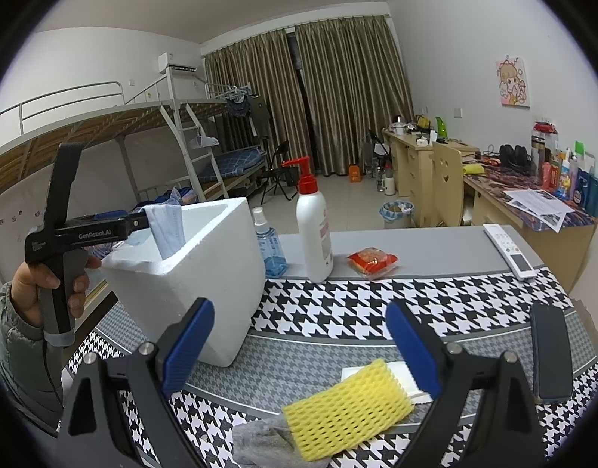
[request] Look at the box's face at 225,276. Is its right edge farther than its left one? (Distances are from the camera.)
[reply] Yep.
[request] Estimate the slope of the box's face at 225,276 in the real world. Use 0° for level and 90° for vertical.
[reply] 89°.
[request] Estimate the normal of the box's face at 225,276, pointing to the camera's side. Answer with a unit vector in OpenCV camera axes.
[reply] [0.96, -0.03, -0.27]
